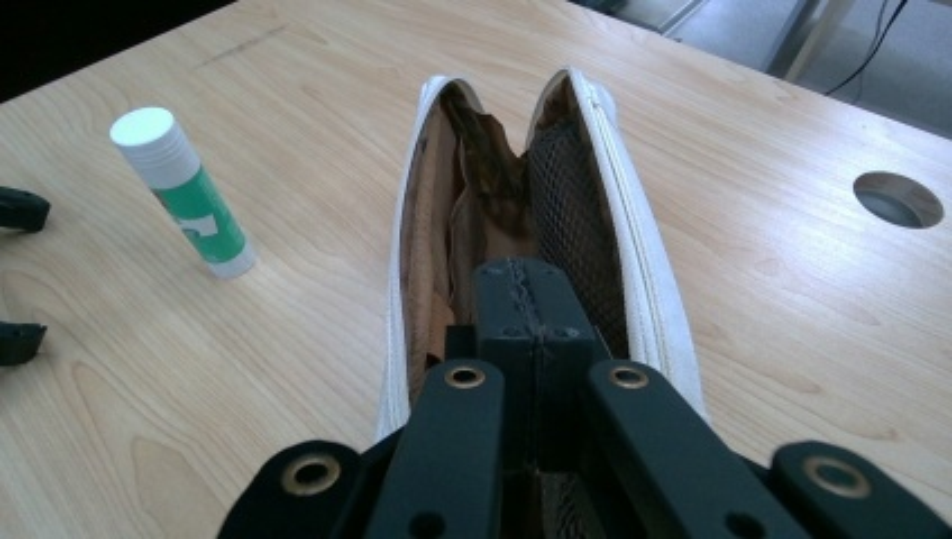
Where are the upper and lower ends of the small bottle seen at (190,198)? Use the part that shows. (132,112) and (242,273)
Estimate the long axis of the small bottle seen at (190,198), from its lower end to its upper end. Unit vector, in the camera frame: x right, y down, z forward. x=-0.01, y=-0.59, z=-0.81
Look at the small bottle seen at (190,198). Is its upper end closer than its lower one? yes
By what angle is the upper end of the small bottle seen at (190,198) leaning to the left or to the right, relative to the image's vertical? to the left by 34°
